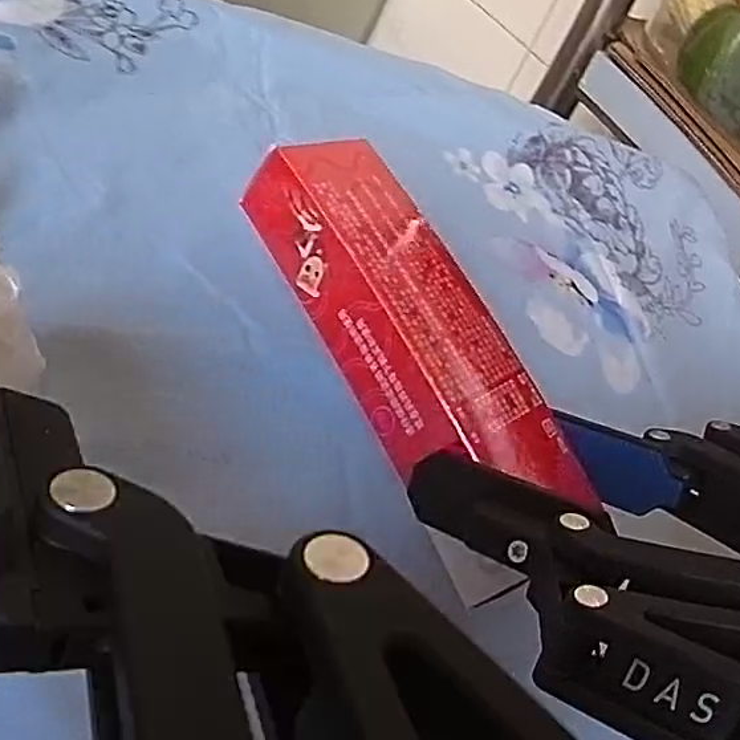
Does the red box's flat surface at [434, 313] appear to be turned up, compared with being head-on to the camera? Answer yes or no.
yes

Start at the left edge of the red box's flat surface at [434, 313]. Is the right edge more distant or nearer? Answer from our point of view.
more distant

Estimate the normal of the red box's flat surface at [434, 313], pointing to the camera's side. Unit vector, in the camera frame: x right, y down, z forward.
(0.50, -0.50, -0.71)

